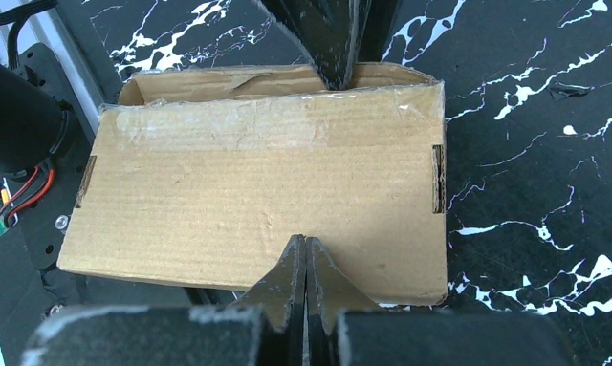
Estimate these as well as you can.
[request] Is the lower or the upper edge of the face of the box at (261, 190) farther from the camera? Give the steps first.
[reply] Normal (right, down, forward): (-0.24, -0.35, -0.90)
Result: upper
